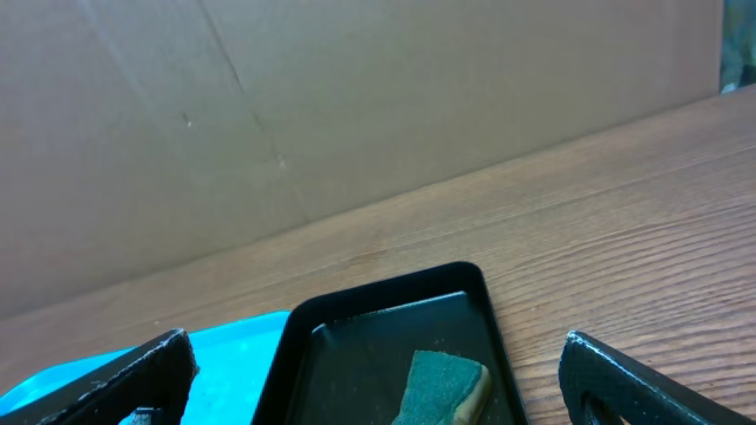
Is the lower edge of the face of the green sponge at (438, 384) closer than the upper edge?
yes

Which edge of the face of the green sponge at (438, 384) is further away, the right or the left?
left

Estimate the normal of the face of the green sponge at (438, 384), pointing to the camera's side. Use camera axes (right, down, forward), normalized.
(-0.36, -0.81, -0.46)

